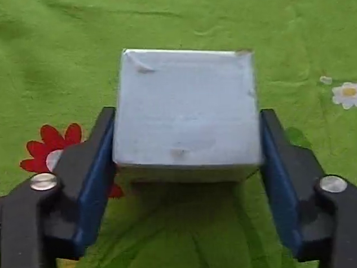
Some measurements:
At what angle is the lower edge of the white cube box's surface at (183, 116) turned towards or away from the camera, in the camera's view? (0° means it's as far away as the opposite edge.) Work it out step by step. Normal (right, down, forward): (0.01, -0.26, -0.97)
Result: 18° towards
